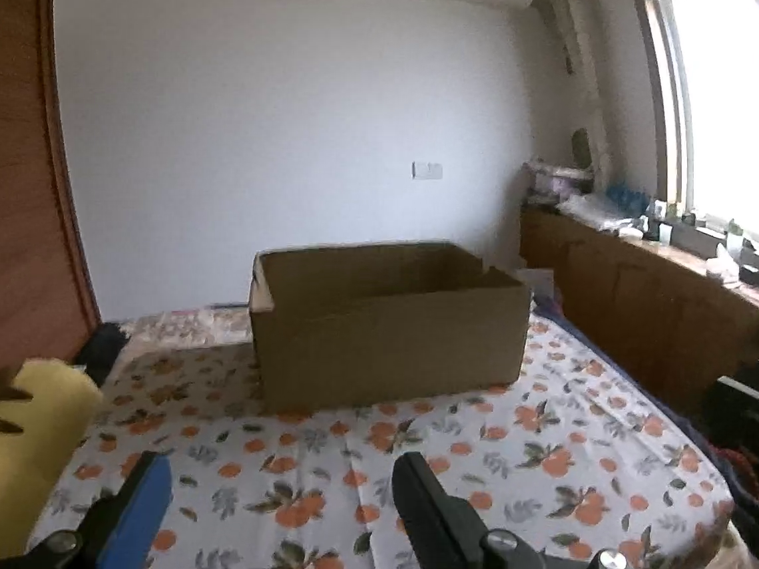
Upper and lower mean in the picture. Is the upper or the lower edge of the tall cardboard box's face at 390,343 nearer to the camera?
the upper edge

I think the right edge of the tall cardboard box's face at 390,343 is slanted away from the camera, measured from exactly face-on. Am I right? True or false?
true

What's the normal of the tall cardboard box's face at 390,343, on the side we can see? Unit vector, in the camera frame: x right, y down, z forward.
[0.26, 0.34, -0.90]

